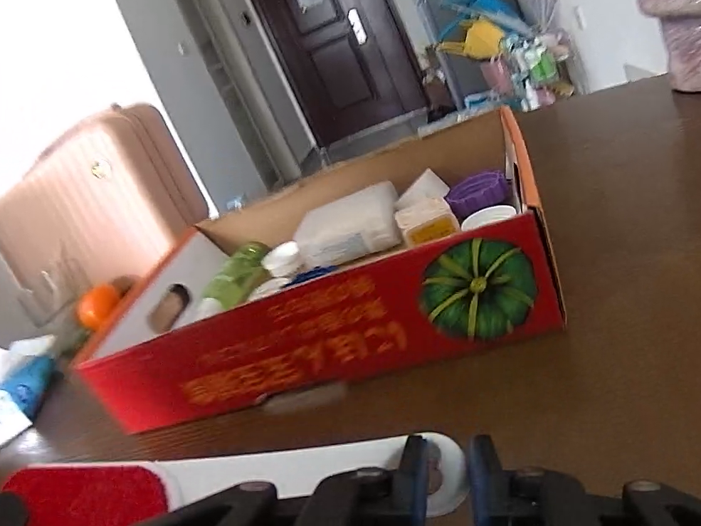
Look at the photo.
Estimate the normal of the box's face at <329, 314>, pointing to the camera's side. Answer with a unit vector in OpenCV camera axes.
[-0.17, 0.51, -0.85]

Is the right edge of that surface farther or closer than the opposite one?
Closer

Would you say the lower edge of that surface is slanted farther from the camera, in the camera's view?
Yes

